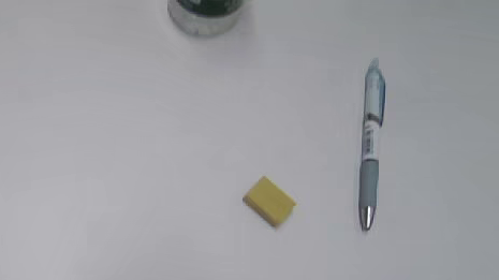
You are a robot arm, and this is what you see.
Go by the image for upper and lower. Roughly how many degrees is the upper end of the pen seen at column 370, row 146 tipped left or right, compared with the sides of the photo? right by 3°
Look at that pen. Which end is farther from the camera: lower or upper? upper
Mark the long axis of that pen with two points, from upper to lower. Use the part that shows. column 376, row 58 and column 365, row 230
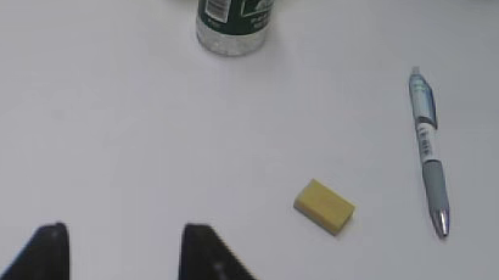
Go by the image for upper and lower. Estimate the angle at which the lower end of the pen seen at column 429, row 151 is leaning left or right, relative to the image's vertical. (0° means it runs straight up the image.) right by 9°
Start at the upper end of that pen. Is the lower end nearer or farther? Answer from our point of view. nearer
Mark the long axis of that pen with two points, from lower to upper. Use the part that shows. column 443, row 239 and column 416, row 67
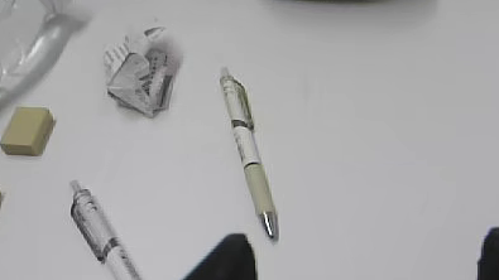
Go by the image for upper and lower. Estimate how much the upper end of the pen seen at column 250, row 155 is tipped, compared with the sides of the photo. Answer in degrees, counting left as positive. 15
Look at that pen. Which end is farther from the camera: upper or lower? upper
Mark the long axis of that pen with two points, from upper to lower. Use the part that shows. column 227, row 67 and column 273, row 241
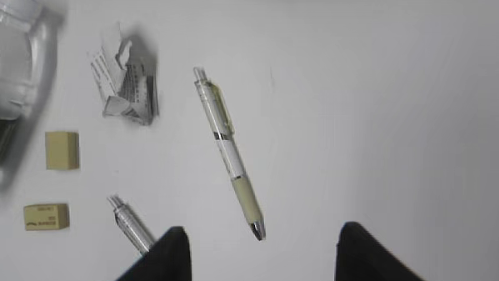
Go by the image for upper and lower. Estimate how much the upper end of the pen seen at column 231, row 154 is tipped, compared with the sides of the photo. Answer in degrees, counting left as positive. 19
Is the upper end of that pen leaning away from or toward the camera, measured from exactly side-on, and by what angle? away by 3°
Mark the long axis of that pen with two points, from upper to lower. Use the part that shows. column 200, row 66 and column 261, row 240
